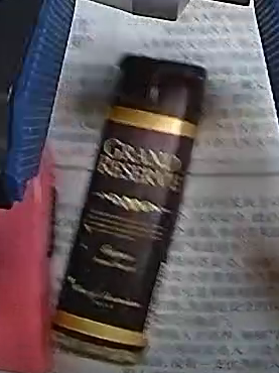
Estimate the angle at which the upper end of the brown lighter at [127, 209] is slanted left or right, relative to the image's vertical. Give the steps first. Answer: Ends: upper [163, 59]; lower [89, 355]
Result: 14 degrees right
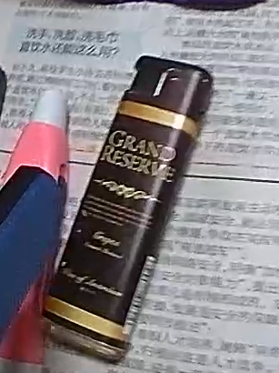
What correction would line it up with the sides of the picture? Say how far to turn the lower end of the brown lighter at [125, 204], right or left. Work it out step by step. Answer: Ends: lower [73, 348]; upper [182, 59]
Result: Turn it 21 degrees right
